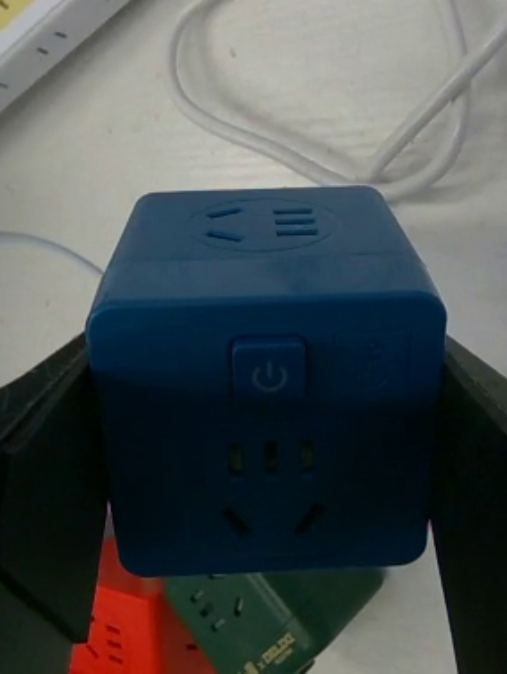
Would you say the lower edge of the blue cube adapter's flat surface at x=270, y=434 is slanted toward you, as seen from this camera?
no
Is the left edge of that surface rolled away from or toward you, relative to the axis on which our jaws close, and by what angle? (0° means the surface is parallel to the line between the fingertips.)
2° toward
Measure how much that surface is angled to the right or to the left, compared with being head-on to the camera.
1° right
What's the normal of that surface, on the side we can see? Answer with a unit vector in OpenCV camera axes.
x=0.00, y=0.43, z=-0.90
